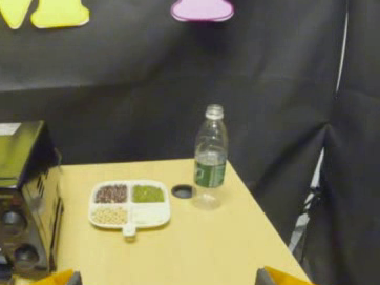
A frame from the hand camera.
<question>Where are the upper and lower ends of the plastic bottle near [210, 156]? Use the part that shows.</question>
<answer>[214, 104] and [205, 208]</answer>
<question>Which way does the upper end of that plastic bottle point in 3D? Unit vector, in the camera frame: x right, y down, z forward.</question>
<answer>[0.05, -0.95, -0.31]</answer>
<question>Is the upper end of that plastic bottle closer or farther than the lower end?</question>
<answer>closer</answer>
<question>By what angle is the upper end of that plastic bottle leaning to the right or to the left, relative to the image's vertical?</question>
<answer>right by 5°</answer>
